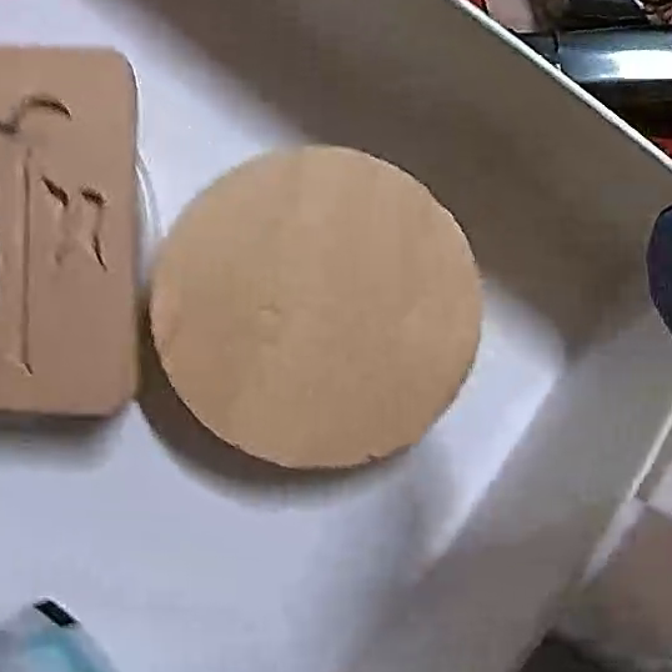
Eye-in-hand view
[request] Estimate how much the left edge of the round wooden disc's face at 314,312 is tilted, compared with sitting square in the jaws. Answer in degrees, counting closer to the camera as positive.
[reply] 10
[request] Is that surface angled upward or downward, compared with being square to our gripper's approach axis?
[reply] upward
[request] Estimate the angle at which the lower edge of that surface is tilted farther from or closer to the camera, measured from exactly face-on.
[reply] 4° closer to the camera
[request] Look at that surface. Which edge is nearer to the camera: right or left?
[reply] the left edge
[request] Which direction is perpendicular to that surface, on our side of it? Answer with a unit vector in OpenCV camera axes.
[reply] x=0.19, y=-0.03, z=-0.98
